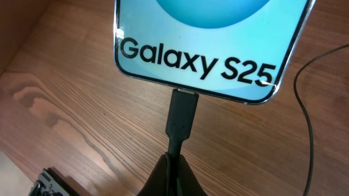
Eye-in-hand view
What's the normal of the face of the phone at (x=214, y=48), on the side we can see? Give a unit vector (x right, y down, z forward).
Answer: x=-0.16, y=0.35, z=-0.92
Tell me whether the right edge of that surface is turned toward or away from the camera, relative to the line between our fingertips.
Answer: toward
